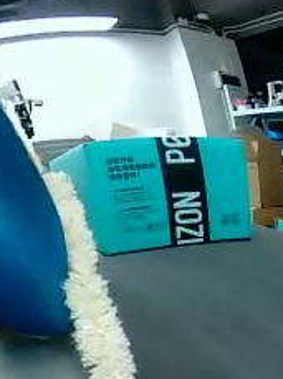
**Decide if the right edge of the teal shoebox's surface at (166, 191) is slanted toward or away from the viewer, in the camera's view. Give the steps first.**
Normal (right, down, forward): (0.36, 0.02, -0.93)
Result: away

